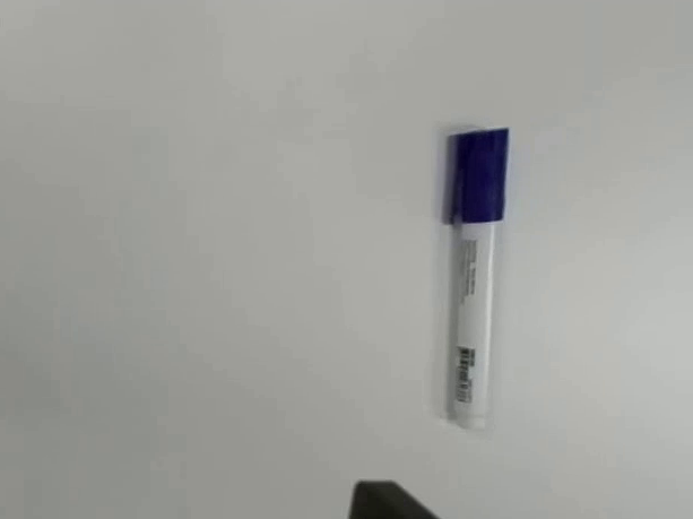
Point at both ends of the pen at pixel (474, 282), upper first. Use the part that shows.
(483, 130) and (467, 428)

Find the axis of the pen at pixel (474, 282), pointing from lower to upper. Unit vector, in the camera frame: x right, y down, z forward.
x=-0.03, y=-0.98, z=-0.17

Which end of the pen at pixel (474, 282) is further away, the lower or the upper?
the lower end

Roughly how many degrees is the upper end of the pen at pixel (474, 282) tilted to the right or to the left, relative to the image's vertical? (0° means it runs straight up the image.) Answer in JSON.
{"direction": "right", "degrees": 3}

